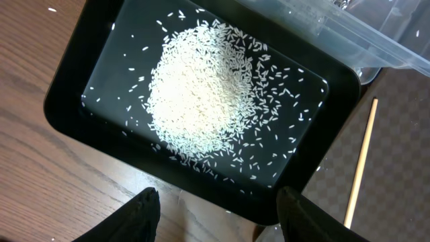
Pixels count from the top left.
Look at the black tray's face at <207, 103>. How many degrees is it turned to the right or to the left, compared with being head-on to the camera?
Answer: 1 degree to the right.
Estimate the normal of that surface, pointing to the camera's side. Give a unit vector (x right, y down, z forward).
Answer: x=0.04, y=0.16, z=-0.99
